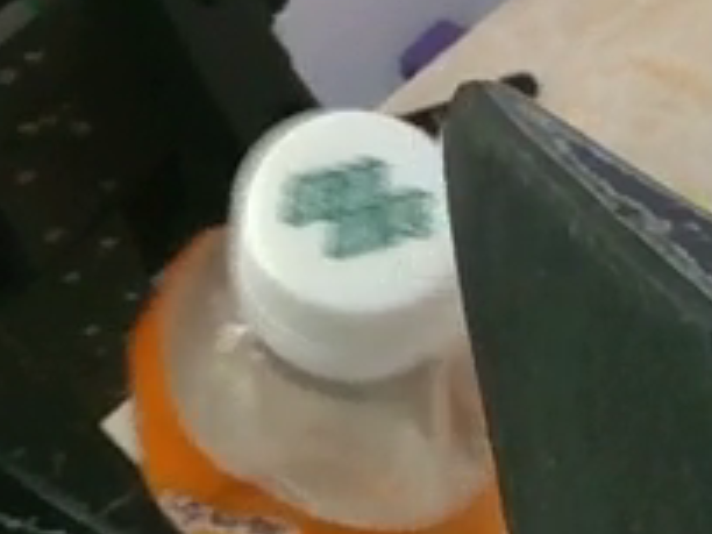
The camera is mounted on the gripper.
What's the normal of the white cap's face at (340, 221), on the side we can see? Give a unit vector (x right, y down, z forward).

(-0.15, -0.45, -0.88)

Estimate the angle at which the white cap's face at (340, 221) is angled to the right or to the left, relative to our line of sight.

10° left

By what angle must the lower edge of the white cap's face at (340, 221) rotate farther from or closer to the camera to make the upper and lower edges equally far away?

turn it 29° farther from the camera

